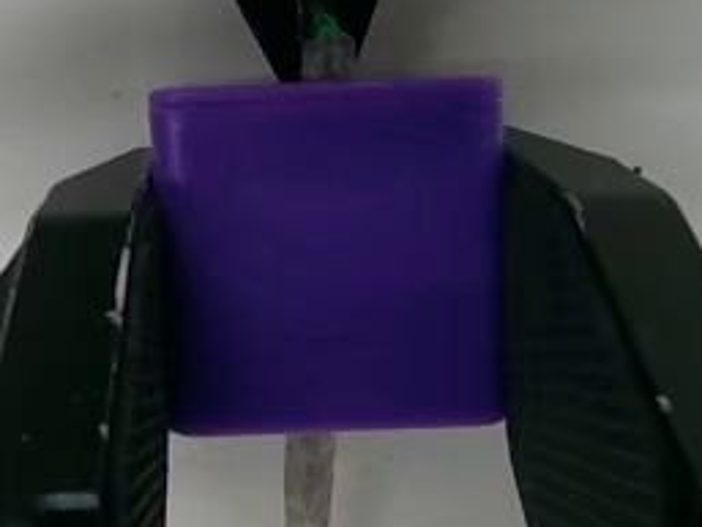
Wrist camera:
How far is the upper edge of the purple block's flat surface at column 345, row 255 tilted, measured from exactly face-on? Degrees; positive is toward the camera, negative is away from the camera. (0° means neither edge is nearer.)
11

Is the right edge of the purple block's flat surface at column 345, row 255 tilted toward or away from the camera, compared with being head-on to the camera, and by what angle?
7° away

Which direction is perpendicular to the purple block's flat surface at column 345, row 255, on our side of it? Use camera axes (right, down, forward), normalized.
(0.13, 0.20, -0.97)

